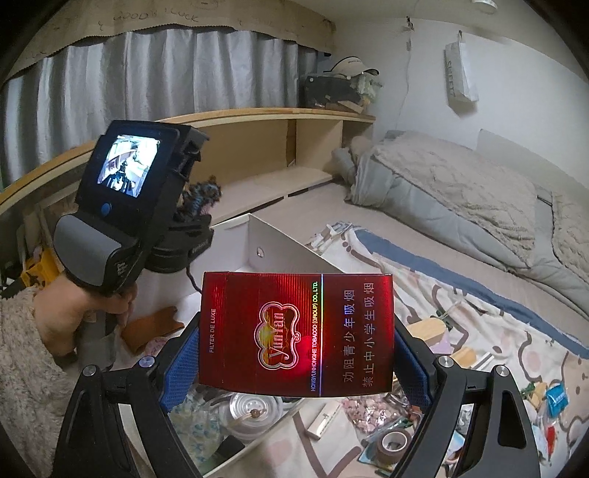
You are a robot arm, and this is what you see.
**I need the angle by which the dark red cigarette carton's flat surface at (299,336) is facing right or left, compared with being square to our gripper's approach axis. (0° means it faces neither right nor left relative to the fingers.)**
Left by 4°

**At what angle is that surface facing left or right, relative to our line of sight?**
Left by 2°

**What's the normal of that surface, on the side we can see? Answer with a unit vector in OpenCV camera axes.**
x=-0.06, y=-0.38, z=-0.92

